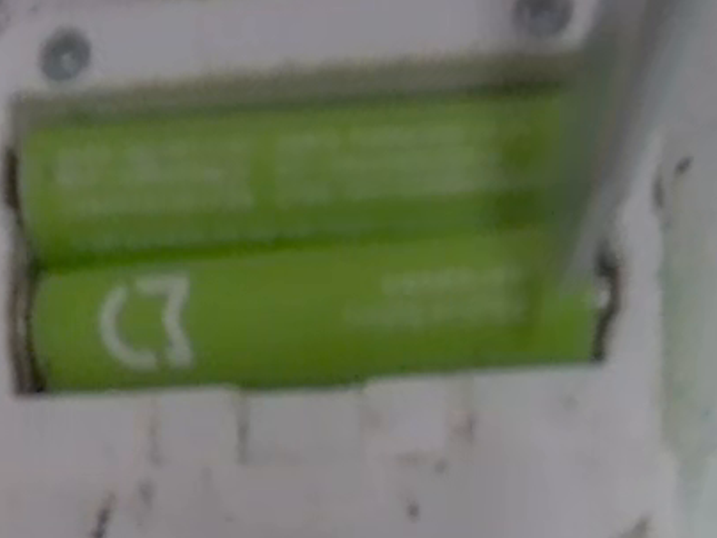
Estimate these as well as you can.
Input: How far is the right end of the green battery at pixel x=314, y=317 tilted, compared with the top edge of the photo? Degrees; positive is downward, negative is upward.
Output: -5
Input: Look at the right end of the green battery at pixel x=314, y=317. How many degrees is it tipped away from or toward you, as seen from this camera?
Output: 6 degrees toward
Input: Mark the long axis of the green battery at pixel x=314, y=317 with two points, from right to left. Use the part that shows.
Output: x=601, y=291 and x=30, y=343
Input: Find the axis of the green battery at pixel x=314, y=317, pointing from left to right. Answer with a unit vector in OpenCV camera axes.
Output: (1.00, -0.07, -0.06)
